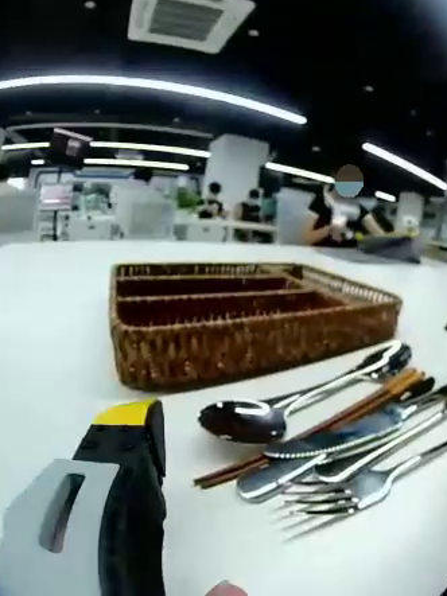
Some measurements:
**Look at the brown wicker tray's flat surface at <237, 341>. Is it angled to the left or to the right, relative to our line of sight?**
To the right.

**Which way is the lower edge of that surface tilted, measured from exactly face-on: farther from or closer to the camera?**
Farther from the camera.

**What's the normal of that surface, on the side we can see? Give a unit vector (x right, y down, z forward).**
x=0.36, y=0.23, z=-0.91

